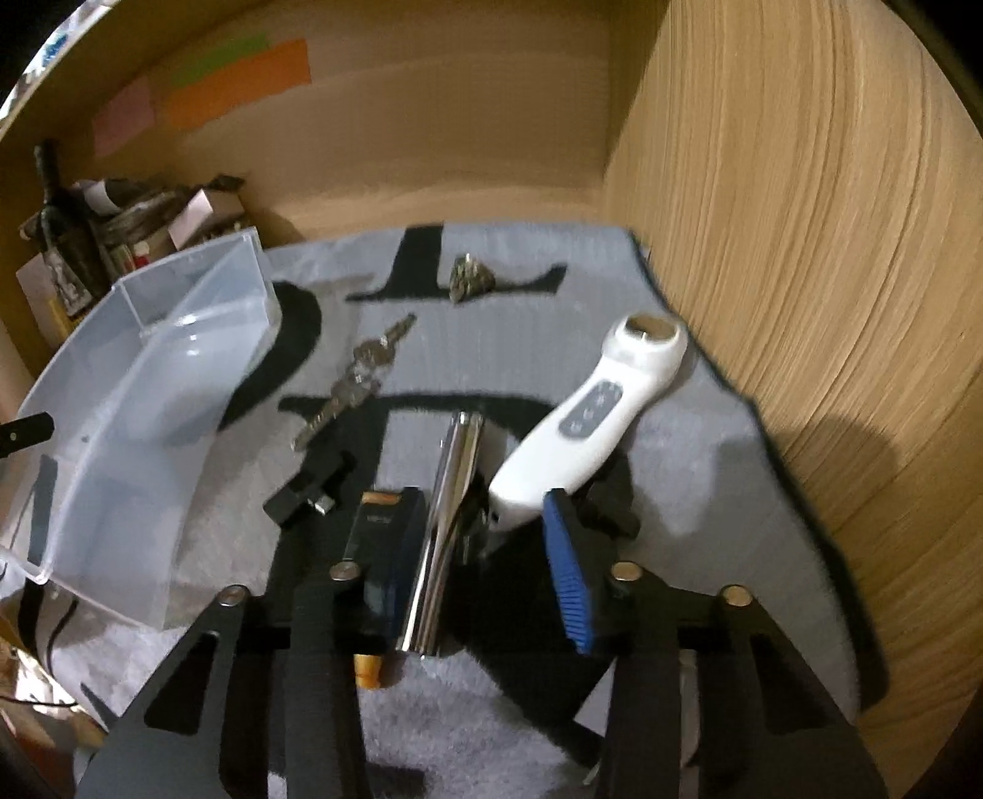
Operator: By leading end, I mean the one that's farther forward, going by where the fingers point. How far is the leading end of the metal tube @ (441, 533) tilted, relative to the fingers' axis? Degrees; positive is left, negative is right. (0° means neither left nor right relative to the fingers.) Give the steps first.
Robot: Ends: upper (467, 411); lower (416, 654)
Axis, lower to upper (right, down, forward): x=0.12, y=-0.70, z=0.70
Fingers: x=-0.03, y=-0.23, z=0.97
Result: -9
